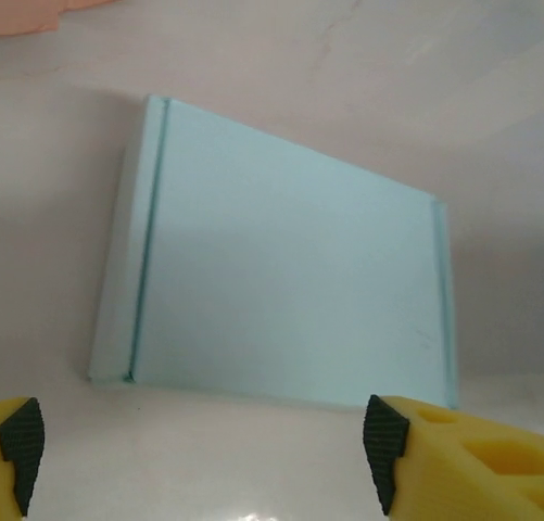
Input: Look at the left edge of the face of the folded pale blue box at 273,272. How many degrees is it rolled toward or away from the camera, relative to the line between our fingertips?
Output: toward the camera by 26°
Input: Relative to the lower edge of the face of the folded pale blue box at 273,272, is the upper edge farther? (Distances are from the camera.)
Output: yes
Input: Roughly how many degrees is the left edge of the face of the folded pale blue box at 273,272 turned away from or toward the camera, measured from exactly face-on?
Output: toward the camera by 36°
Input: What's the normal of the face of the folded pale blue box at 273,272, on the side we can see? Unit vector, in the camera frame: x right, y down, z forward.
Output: [0.57, -0.23, -0.79]
